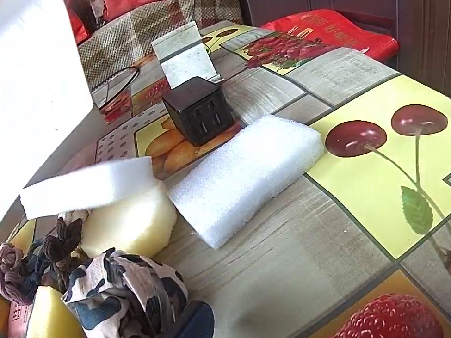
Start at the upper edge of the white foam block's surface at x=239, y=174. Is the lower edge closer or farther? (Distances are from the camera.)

Closer

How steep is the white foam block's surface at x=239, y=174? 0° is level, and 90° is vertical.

3 degrees

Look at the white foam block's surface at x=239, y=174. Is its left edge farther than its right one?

Yes

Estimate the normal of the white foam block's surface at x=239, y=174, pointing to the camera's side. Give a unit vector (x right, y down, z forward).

(-0.38, -0.68, -0.63)

